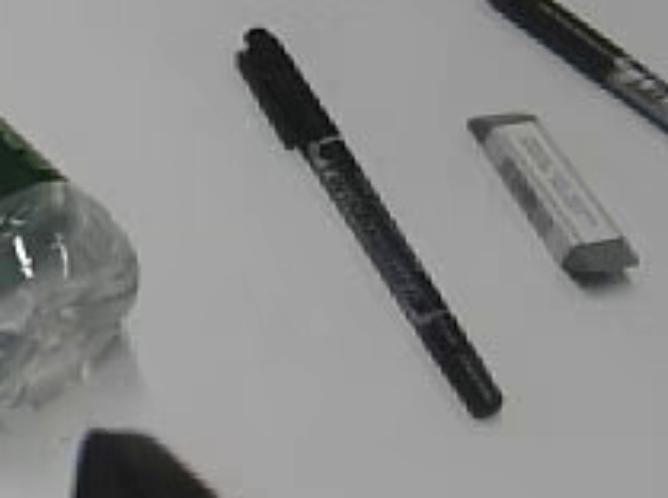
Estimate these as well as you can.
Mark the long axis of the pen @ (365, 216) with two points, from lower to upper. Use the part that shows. (492, 413) and (246, 32)
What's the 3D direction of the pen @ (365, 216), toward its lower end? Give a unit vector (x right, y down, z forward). [0.43, 0.76, -0.48]
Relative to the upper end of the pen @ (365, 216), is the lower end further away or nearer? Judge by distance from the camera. nearer
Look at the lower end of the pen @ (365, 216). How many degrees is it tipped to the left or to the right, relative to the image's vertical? 33 deg right
